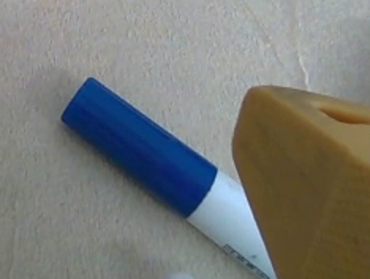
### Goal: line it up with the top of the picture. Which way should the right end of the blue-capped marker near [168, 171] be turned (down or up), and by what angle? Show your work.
Ends: right [282, 265]; left [73, 94]
Result: turn it 39° up

